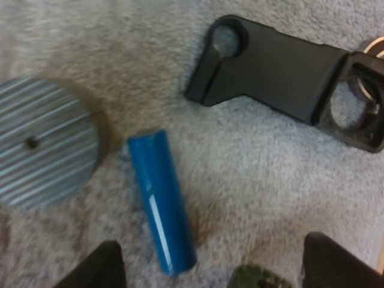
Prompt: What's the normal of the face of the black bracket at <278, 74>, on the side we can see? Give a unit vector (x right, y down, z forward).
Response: (0.01, 0.10, -0.99)

